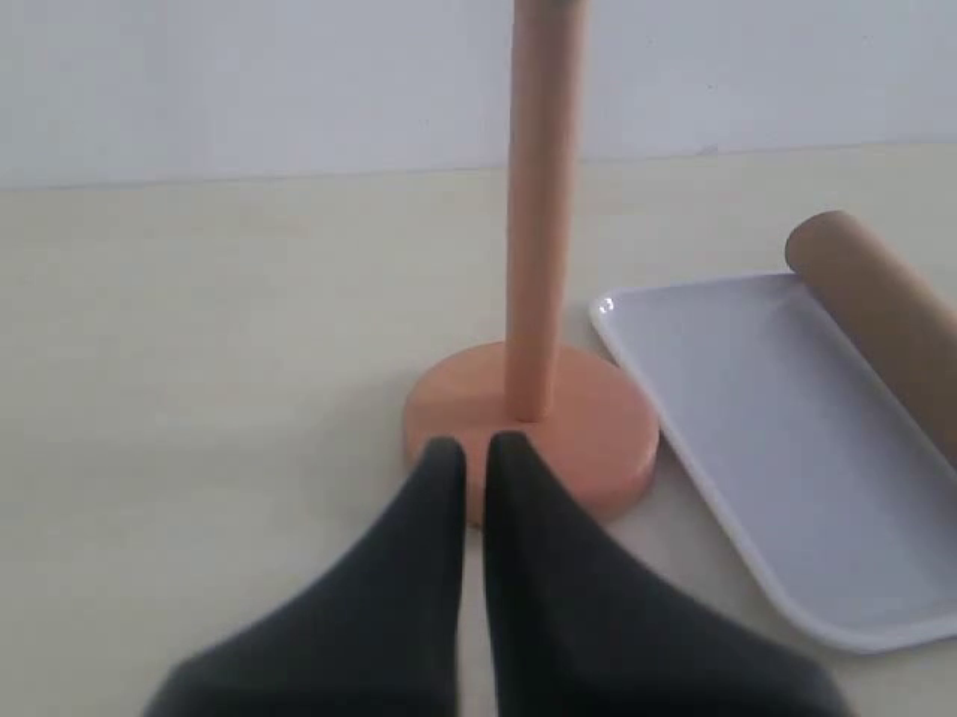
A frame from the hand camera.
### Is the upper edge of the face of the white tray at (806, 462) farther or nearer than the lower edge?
farther

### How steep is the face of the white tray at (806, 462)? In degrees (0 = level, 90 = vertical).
0°

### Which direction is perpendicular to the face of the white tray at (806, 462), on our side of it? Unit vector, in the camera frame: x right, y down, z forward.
[0.01, -0.80, -0.61]

